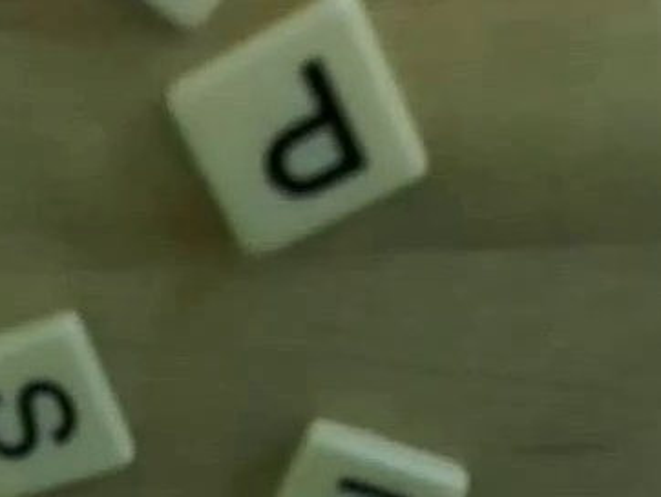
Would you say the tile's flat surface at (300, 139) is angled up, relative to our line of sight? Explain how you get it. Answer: Normal (right, down, forward): x=0.04, y=0.36, z=-0.93
Result: No
